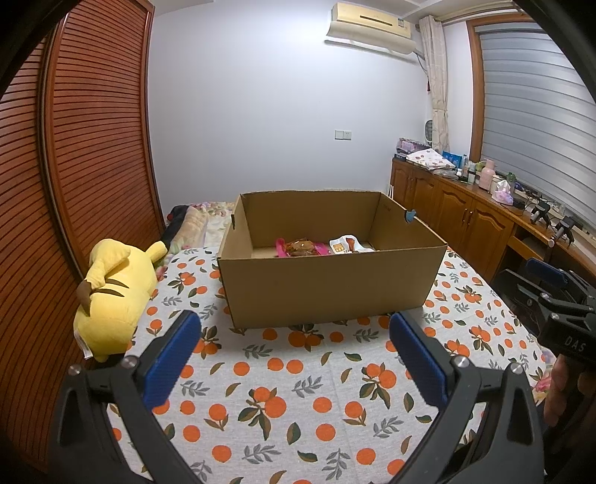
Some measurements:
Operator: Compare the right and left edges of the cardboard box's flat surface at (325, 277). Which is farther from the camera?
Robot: the right edge
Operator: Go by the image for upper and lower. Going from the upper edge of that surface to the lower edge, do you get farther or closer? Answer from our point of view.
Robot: farther
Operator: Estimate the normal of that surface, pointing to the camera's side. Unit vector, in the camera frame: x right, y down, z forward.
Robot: (0.13, 0.53, -0.84)
